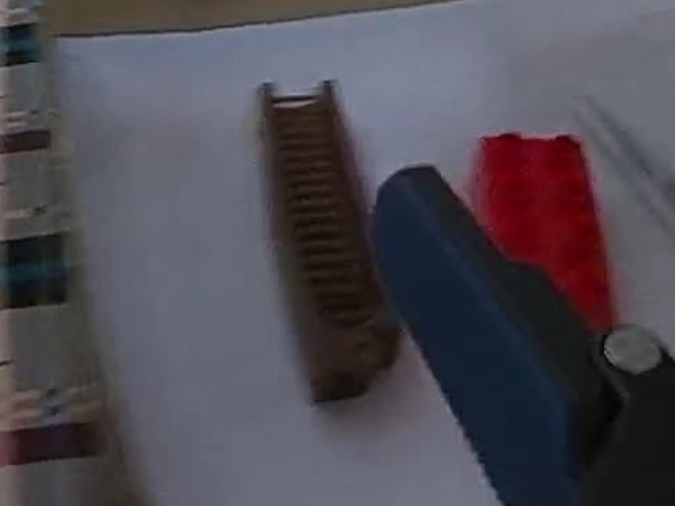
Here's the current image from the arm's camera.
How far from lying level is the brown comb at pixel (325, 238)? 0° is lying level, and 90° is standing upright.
2°
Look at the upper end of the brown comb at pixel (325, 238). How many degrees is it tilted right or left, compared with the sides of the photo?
11° left
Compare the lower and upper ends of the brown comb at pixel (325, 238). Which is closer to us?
lower
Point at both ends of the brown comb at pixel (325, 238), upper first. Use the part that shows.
(292, 78) and (352, 399)
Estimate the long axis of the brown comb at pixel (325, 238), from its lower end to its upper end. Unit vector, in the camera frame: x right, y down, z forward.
(-0.17, -0.75, 0.64)
